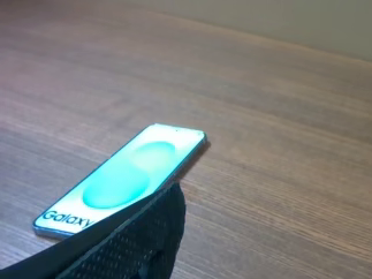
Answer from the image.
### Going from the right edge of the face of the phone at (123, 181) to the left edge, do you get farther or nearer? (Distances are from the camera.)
farther

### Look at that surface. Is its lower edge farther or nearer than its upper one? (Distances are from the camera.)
nearer

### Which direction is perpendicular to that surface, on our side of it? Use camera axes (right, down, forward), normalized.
[-0.13, -0.81, -0.57]

